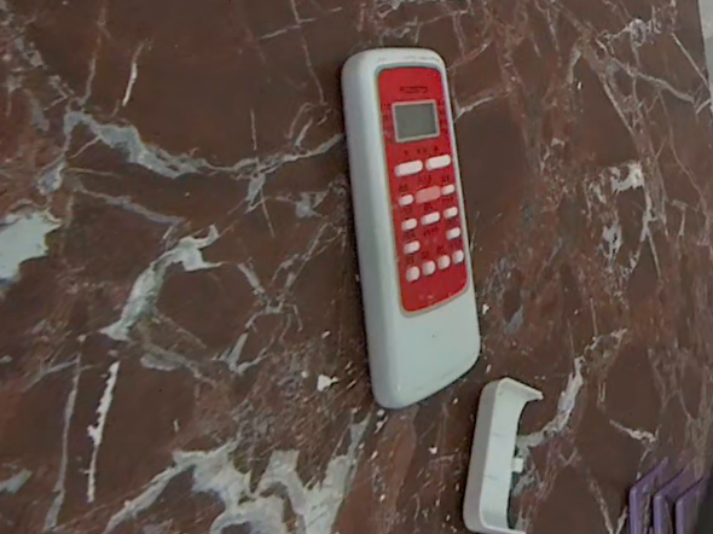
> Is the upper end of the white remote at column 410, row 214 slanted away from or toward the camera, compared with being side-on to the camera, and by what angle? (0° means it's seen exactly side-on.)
0 deg
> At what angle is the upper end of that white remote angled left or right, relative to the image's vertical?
left by 7 deg
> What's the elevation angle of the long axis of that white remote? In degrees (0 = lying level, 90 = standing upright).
0 deg
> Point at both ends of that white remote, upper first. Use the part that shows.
column 390, row 46 and column 432, row 396
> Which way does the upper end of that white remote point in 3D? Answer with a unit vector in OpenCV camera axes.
[-0.19, -0.98, -0.04]
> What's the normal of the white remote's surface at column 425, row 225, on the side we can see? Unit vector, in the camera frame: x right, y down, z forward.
[0.73, -0.11, -0.67]
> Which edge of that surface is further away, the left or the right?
right
